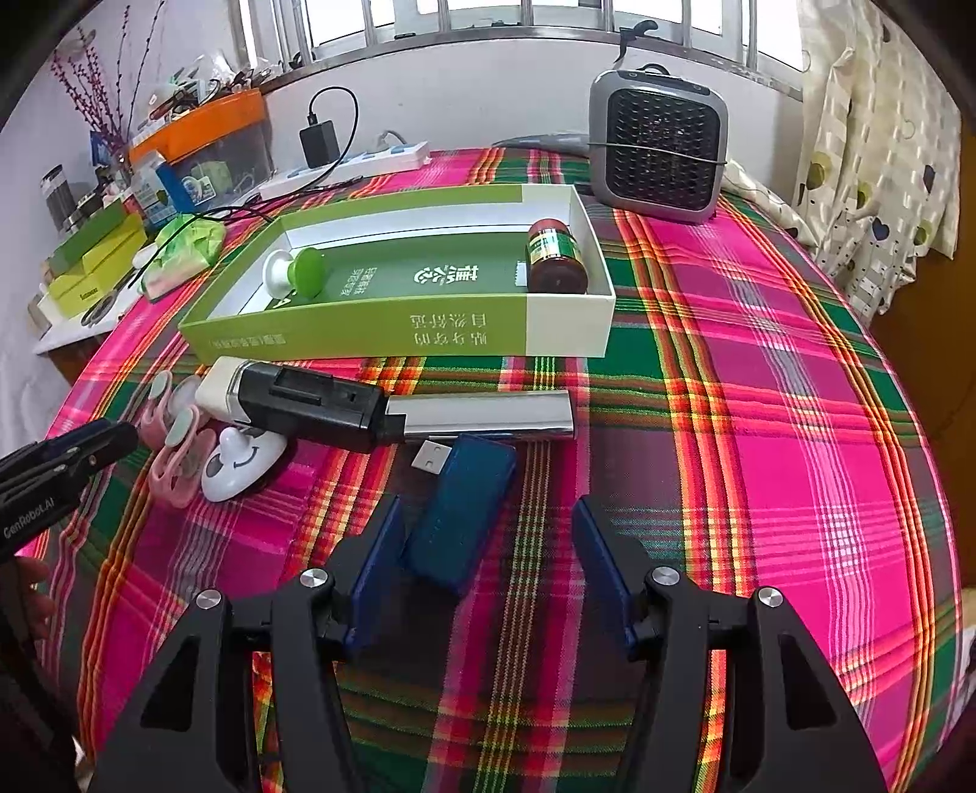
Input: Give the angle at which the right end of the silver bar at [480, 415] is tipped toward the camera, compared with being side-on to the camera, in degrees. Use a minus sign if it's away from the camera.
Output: 5
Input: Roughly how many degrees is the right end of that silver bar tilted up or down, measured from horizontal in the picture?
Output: 2 degrees up
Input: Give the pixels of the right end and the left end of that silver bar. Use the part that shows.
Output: [573, 412] and [388, 418]
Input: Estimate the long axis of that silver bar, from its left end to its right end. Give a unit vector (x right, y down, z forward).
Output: x=1.00, y=-0.03, z=-0.05
